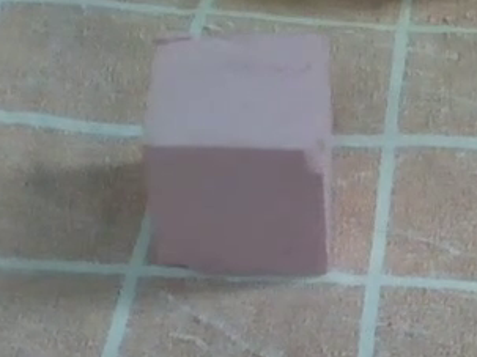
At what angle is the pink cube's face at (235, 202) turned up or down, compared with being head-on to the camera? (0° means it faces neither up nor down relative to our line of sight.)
46° down.
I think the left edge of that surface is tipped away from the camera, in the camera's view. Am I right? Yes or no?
Yes.
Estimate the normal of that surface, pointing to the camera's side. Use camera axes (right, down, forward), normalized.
[-0.14, 0.70, -0.70]
